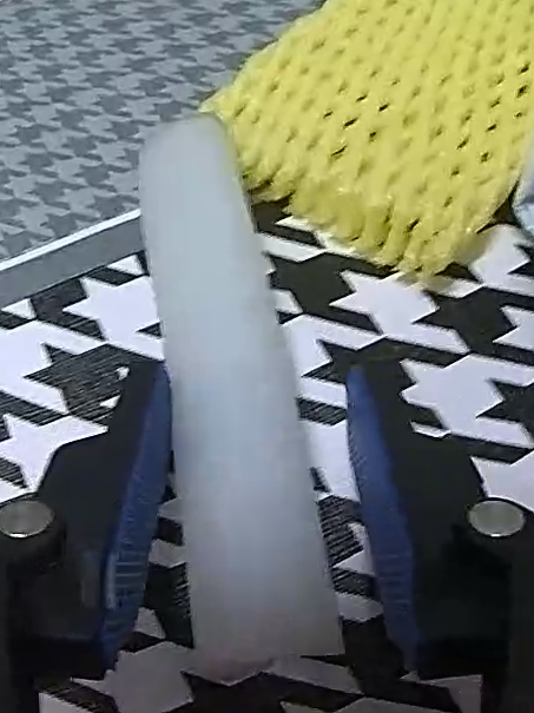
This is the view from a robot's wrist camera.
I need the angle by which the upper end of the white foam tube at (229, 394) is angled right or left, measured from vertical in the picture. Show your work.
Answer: Ends: upper (188, 117); lower (275, 668)
Result: Left by 9°.
